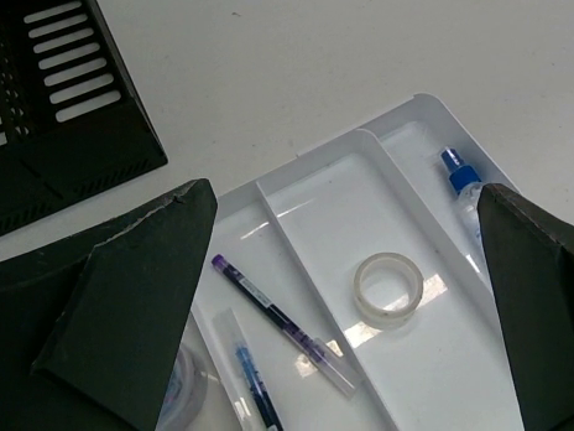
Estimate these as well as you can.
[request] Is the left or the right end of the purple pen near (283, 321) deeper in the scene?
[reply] left
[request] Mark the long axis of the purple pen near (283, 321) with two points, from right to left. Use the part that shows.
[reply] (357, 388) and (213, 257)
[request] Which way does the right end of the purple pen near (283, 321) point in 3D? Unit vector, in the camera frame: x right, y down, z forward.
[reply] [0.73, 0.61, -0.29]
